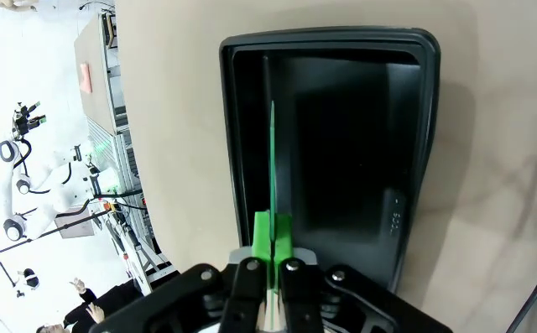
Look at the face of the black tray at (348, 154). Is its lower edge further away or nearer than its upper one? Further away.
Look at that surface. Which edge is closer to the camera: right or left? Right.
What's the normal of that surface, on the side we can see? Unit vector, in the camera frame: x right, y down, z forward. (-0.74, 0.30, -0.60)
